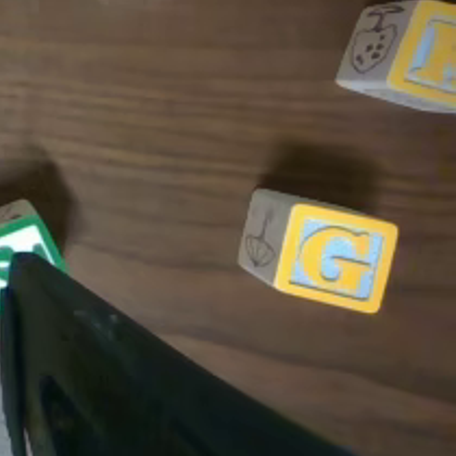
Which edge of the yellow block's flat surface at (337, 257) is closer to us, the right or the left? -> The left edge
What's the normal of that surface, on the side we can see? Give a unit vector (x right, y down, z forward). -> (0.34, 0.16, -0.93)
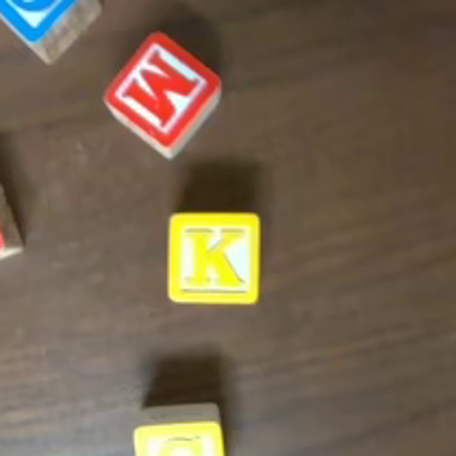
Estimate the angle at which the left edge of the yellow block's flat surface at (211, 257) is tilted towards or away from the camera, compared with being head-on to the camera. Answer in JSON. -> {"direction": "none", "degrees": 0}
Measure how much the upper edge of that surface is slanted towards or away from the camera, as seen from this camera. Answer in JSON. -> {"direction": "towards", "degrees": 2}
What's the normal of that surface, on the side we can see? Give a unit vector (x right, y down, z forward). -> (0.03, -0.01, -1.00)
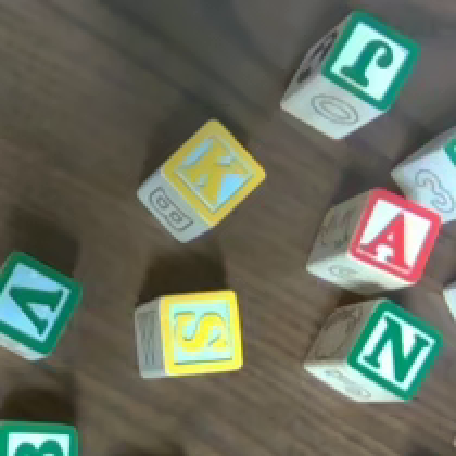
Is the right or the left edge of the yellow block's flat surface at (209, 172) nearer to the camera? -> The left edge
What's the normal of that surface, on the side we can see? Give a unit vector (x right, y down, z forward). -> (0.40, -0.23, -0.89)
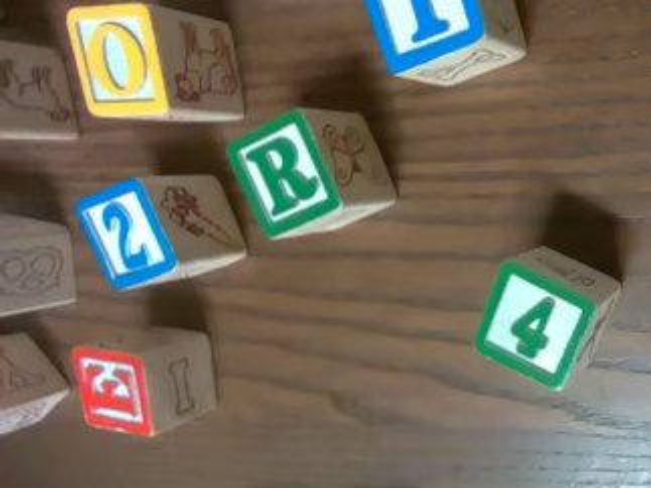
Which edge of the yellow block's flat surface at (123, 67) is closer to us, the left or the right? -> The right edge
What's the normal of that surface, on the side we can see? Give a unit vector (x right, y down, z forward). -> (-0.60, 0.14, -0.79)
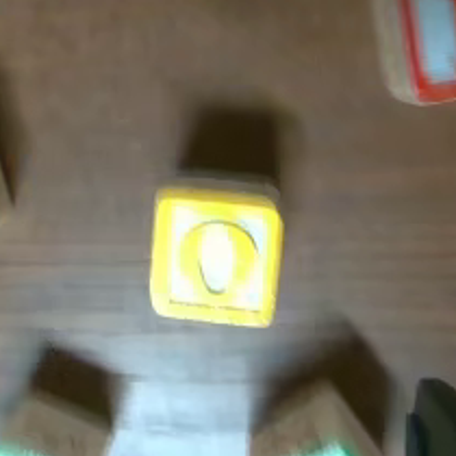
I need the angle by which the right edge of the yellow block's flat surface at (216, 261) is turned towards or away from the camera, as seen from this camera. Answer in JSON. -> {"direction": "towards", "degrees": 5}
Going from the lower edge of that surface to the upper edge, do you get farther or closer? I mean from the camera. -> Closer
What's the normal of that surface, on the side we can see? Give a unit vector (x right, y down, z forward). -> (-0.07, 0.24, -0.97)
